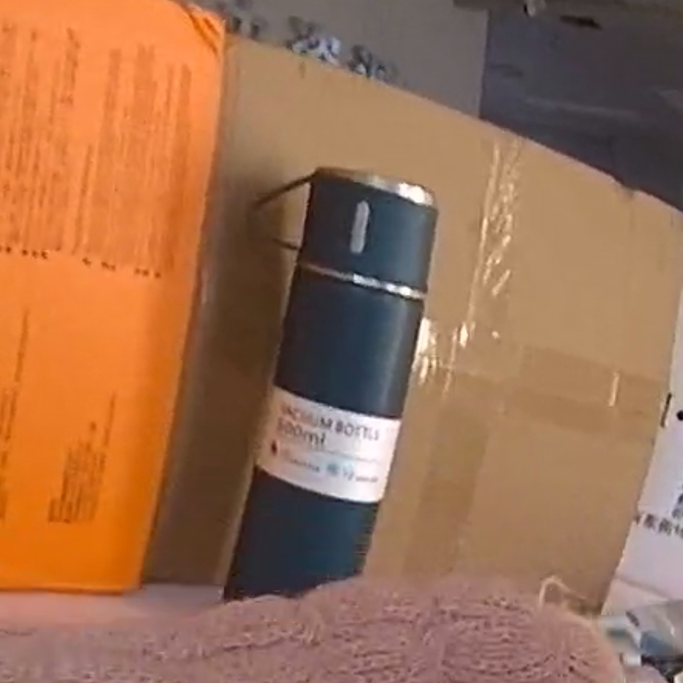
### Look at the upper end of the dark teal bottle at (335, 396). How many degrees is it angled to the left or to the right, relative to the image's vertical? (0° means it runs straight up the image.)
11° right

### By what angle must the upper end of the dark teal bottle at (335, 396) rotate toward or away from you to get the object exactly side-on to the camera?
turn it 6° away from me

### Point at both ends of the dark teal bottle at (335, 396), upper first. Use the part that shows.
(370, 173) and (285, 616)

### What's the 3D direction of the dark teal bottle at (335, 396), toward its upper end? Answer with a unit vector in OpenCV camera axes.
(0.20, -0.98, -0.06)

